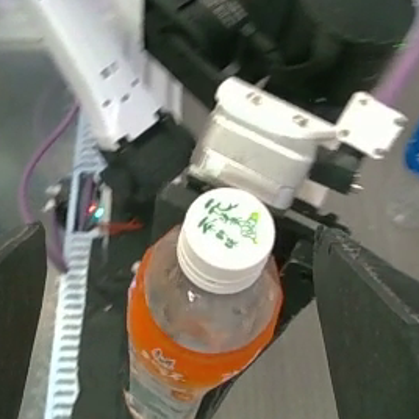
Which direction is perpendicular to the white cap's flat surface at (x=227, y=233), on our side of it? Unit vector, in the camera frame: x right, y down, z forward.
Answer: [0.08, -0.42, -0.90]
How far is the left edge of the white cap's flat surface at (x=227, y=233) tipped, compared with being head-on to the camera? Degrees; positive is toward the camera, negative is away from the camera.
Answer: 7
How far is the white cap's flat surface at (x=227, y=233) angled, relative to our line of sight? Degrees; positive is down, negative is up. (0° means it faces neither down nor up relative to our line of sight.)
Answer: -23
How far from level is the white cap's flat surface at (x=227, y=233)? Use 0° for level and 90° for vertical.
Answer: 4°.
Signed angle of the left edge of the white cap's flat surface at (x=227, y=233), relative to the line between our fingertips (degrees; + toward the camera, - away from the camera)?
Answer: 3
